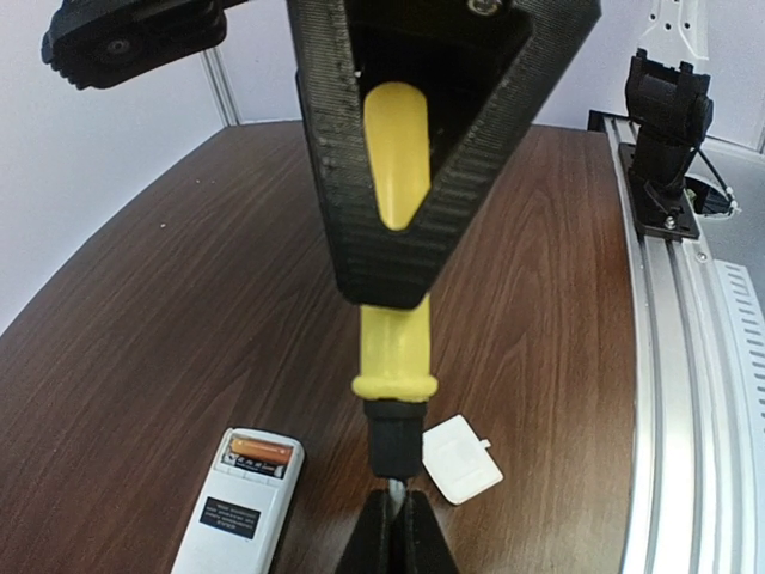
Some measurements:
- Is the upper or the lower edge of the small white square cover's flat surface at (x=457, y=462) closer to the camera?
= the lower edge
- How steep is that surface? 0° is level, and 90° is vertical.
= 3°
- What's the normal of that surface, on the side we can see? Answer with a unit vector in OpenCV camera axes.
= (-0.10, -0.73, -0.68)
